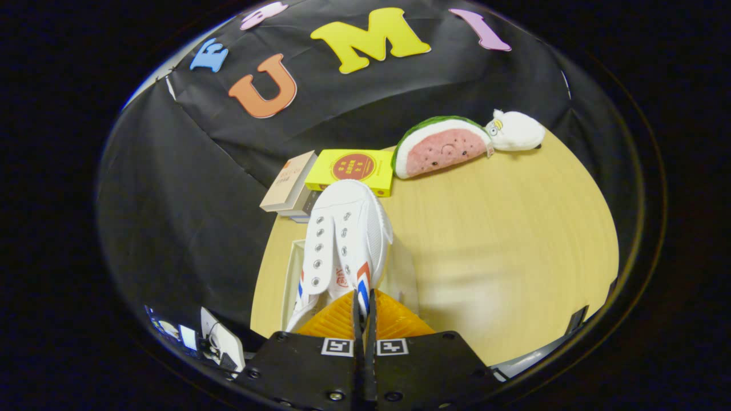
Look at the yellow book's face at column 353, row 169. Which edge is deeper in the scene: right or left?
left

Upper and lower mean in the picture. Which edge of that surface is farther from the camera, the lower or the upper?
upper

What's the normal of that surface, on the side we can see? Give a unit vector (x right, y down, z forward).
(-0.12, -0.50, -0.86)

